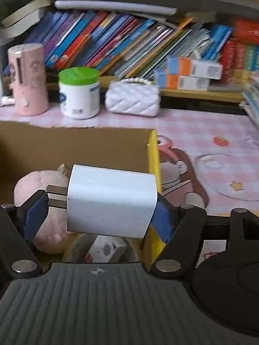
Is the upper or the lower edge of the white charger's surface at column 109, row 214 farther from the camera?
lower
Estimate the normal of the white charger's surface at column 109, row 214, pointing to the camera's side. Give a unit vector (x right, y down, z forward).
(0.02, 0.54, -0.84)
